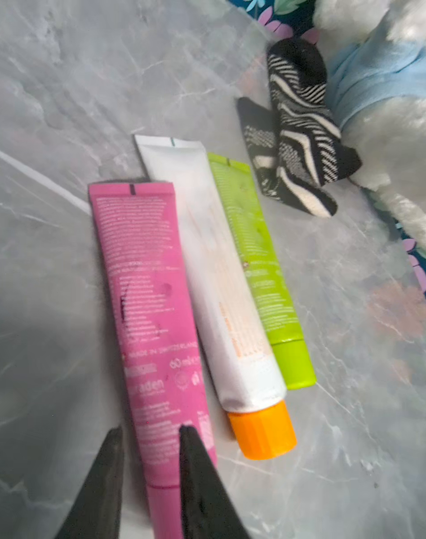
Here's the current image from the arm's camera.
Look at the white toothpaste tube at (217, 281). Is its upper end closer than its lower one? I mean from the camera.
No
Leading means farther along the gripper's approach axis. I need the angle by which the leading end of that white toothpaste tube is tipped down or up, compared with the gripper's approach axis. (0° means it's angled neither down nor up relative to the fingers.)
Up by 45 deg
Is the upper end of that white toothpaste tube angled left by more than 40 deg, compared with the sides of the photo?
No
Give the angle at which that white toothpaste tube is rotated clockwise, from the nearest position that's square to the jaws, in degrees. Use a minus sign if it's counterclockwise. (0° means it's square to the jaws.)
-19
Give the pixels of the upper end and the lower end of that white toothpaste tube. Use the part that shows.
(168, 121) and (271, 458)
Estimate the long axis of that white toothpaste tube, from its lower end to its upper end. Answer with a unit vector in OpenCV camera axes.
(-0.29, -0.92, 0.25)
